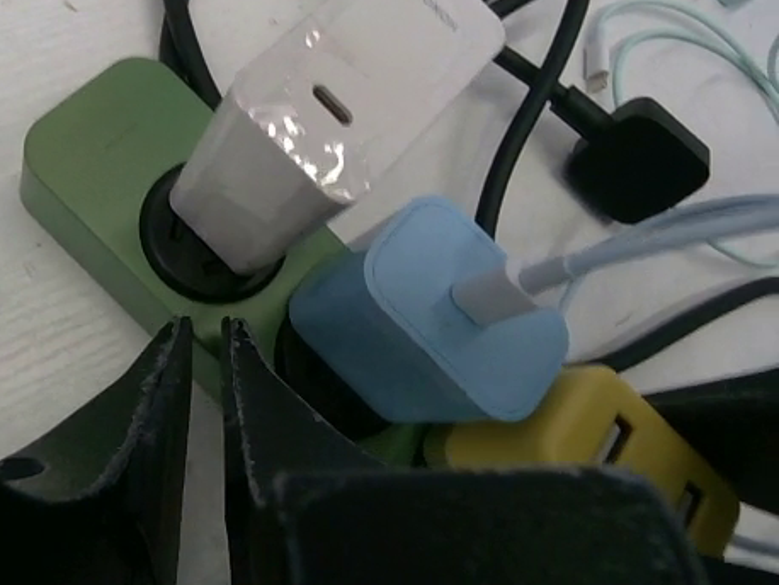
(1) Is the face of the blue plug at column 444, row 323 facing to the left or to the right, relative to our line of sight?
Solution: To the right
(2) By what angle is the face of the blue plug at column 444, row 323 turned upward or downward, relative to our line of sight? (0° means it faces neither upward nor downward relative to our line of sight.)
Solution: 9 degrees upward
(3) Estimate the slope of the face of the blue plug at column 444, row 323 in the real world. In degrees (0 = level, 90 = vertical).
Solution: 5 degrees
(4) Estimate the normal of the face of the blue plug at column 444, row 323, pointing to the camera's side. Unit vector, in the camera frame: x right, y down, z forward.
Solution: [0.44, -0.18, -0.88]
